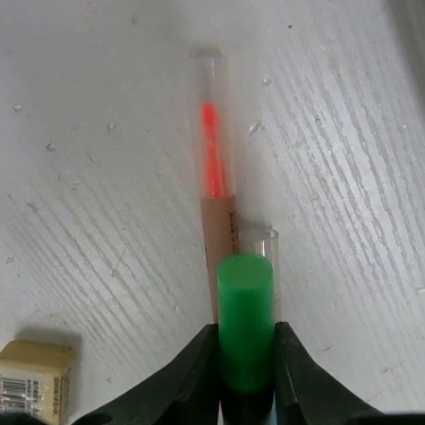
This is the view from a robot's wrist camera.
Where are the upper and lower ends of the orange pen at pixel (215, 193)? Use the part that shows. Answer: (211, 52) and (219, 321)
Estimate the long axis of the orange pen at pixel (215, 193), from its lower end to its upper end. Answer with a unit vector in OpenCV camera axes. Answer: [-0.03, -0.98, -0.20]
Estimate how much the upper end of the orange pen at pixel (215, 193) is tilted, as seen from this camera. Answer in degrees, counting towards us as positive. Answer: 10
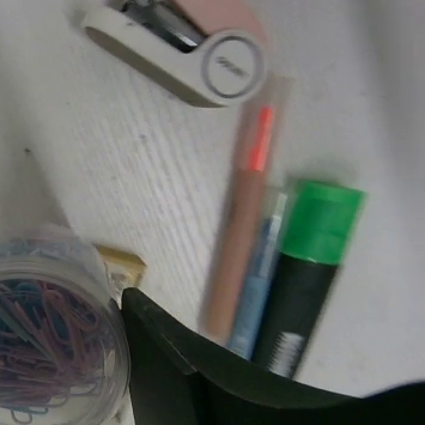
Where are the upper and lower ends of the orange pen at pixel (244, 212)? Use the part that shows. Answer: (273, 74) and (216, 341)
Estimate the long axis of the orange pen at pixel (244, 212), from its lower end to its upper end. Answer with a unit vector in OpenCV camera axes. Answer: [0.18, -0.98, -0.13]
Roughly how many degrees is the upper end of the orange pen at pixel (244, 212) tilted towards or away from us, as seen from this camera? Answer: 8° towards us
